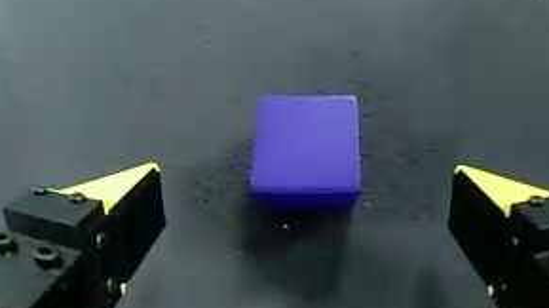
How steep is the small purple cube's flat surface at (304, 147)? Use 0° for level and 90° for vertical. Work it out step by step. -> Normal (right, down, forward): [-0.12, -0.28, -0.95]
Up: [-0.13, -0.27, -0.95]
Result: 1 degree.
